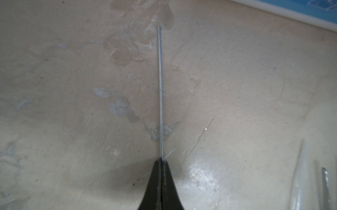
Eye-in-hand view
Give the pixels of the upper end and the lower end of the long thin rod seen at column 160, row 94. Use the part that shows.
column 159, row 25 and column 162, row 159
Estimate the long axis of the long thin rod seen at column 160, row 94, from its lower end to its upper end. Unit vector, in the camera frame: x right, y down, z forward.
(-0.02, -1.00, -0.07)
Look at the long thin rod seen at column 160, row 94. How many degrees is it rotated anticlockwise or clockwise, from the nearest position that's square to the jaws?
anticlockwise by 1°
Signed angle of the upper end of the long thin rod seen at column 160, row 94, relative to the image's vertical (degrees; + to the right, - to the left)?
-1
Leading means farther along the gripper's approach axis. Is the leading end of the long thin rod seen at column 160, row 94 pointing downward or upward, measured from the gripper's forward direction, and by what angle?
up by 66°
